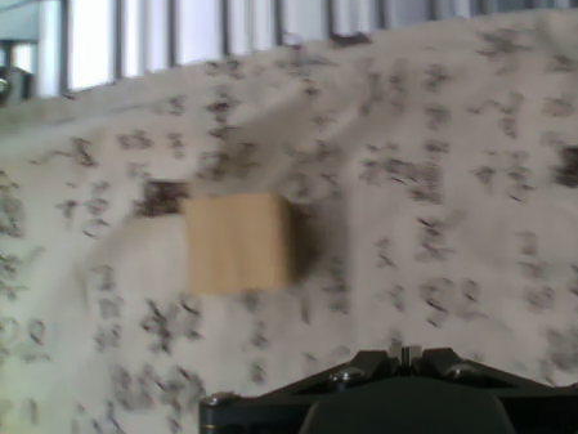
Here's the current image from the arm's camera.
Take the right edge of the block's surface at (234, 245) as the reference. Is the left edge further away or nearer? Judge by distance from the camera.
Further away.

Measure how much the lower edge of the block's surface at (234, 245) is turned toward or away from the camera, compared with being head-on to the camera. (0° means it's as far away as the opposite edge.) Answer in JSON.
{"direction": "toward", "degrees": 4}

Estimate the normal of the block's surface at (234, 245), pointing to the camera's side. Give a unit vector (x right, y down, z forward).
(-0.16, -0.11, -0.98)

